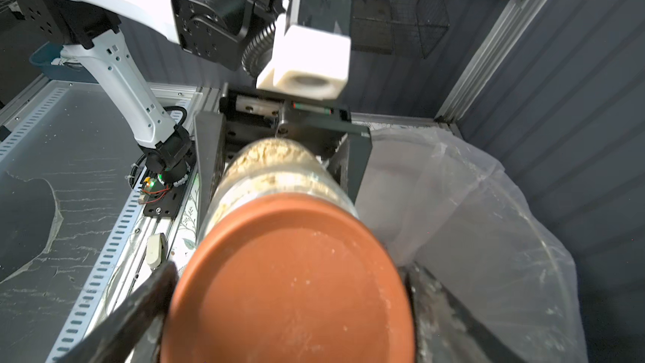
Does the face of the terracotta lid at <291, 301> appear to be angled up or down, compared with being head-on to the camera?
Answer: Down.
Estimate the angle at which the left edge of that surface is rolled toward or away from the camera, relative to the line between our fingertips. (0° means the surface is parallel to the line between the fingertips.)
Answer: Toward by 4°.
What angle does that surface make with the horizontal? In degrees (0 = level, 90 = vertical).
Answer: 37°.
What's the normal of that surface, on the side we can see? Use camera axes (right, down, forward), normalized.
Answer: x=0.17, y=0.09, z=-0.98
